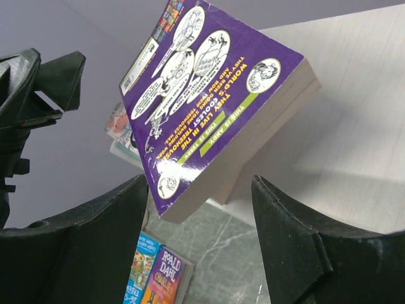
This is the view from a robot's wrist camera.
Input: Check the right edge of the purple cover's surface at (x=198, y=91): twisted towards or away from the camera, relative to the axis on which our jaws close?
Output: Towards the camera
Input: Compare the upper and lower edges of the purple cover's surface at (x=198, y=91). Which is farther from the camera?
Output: The upper edge
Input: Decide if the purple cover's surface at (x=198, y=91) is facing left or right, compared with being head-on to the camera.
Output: Left
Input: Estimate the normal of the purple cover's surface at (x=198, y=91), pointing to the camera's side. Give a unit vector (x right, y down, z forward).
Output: [-0.68, -0.30, -0.67]
